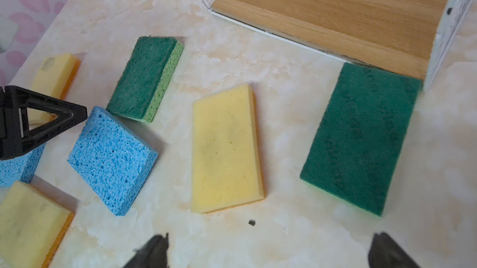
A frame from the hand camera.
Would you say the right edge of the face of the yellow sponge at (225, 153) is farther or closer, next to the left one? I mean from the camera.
Closer.

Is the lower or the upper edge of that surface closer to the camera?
Lower.

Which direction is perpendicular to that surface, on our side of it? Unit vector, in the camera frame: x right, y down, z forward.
x=-0.42, y=-0.34, z=-0.84

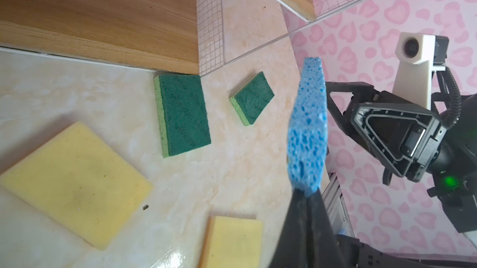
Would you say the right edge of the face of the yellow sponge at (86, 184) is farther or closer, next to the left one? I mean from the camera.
Farther.

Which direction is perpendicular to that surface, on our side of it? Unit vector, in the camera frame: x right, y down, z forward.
x=0.68, y=-0.13, z=-0.72

